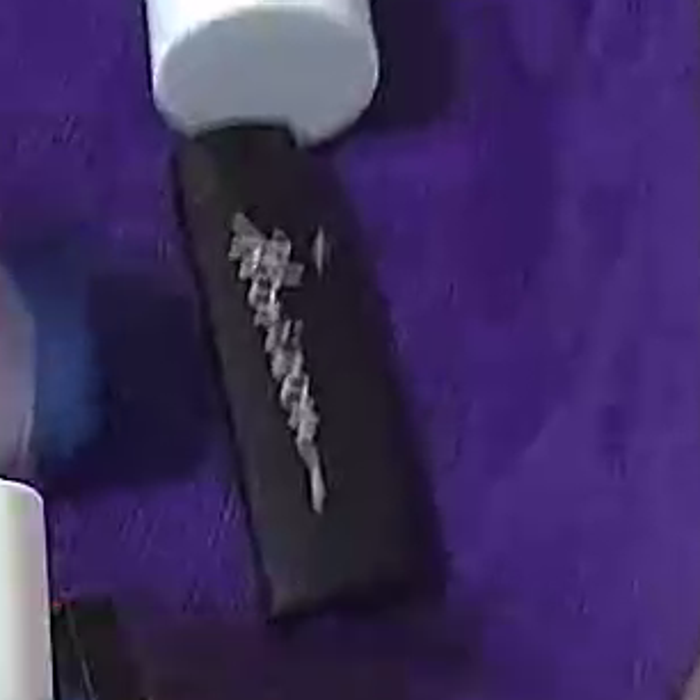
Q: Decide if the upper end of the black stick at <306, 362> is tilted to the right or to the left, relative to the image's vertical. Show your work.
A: Ends: upper <247, 117>; lower <357, 608>
Result: to the left
